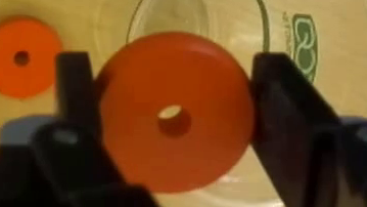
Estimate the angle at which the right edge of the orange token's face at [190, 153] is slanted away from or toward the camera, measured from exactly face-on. Away from the camera by 5°
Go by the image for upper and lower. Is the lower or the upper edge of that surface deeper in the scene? The lower edge
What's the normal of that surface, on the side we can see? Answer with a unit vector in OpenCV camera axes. x=0.08, y=0.23, z=-0.97
